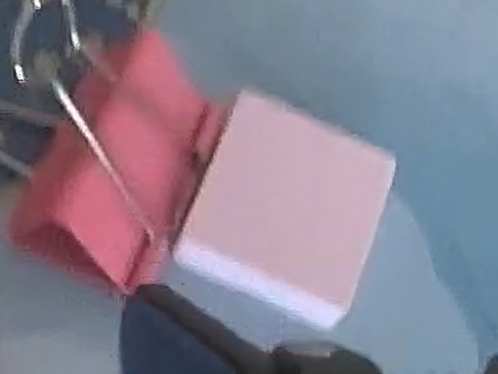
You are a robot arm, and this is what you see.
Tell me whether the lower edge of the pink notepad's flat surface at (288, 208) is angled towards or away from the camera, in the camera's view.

Towards.

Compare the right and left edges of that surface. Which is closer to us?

Left.

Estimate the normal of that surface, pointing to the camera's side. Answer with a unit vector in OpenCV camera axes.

(0.25, -0.38, -0.89)

